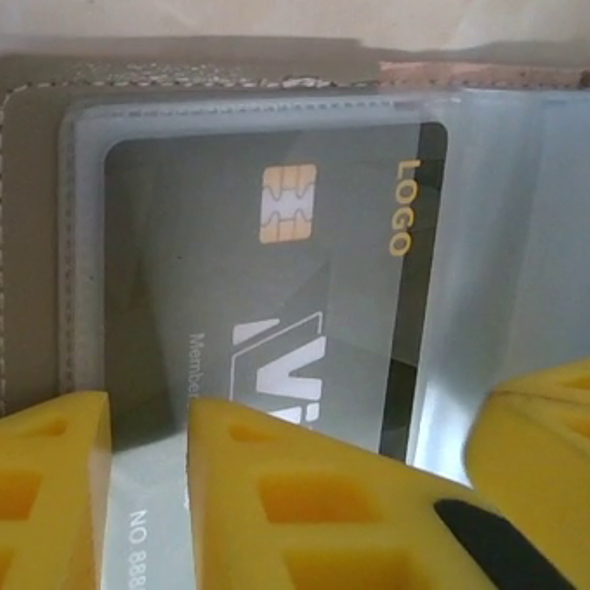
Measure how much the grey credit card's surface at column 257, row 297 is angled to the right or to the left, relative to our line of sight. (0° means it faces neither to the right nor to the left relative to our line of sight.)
right by 31°
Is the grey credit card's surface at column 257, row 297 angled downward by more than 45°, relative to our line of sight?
no
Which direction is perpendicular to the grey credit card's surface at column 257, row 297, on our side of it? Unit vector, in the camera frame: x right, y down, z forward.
x=0.52, y=0.36, z=-0.77
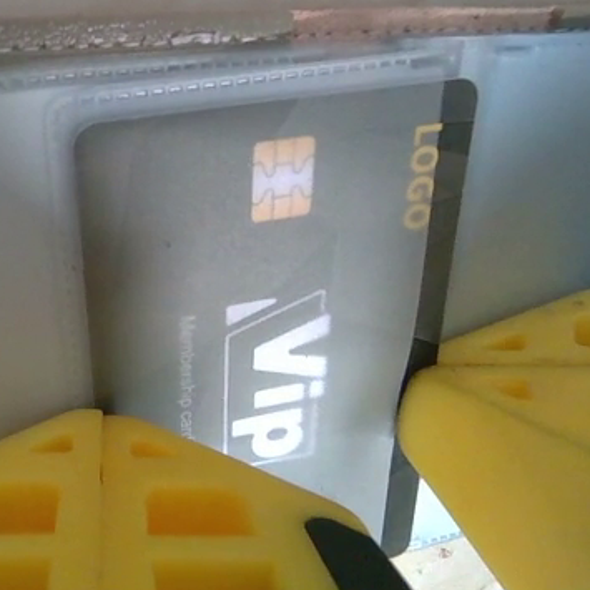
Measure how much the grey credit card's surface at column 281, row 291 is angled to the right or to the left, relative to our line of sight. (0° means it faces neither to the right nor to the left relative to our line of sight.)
right by 33°
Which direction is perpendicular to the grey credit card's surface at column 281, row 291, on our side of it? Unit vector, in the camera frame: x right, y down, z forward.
x=0.51, y=0.43, z=-0.75
